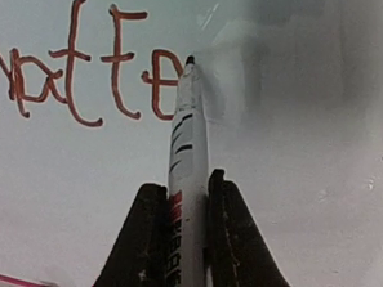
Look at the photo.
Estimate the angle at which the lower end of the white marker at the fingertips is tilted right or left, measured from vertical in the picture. 1° left
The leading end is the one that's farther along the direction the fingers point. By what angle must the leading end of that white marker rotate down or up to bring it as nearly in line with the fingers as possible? Turn it 16° up
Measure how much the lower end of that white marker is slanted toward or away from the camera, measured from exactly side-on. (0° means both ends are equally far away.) 61° toward
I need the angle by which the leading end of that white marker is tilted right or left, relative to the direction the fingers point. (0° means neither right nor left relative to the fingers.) 1° right
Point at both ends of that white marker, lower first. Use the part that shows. [186, 286] and [191, 57]
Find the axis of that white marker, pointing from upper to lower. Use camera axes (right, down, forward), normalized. [0.00, 0.52, -0.86]
